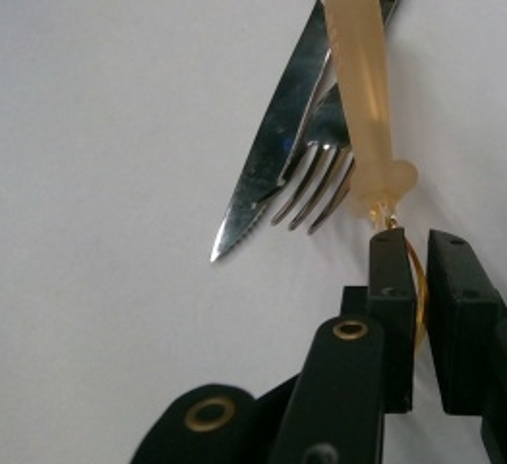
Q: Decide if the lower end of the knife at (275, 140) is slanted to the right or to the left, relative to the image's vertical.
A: to the left
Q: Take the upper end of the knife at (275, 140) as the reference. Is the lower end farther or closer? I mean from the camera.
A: closer
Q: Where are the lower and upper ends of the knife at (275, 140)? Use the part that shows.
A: (223, 266) and (331, 7)
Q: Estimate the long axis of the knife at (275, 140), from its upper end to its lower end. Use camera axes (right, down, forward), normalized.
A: [-0.35, 0.92, -0.19]
